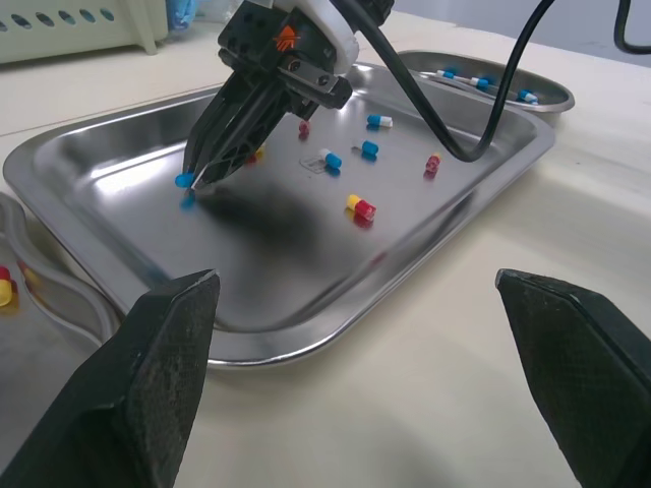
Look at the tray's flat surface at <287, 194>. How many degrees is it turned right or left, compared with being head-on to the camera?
0 deg.
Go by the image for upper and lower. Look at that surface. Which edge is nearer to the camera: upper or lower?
Lower.
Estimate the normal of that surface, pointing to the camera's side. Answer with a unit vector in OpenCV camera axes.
(0.05, -0.78, -0.63)
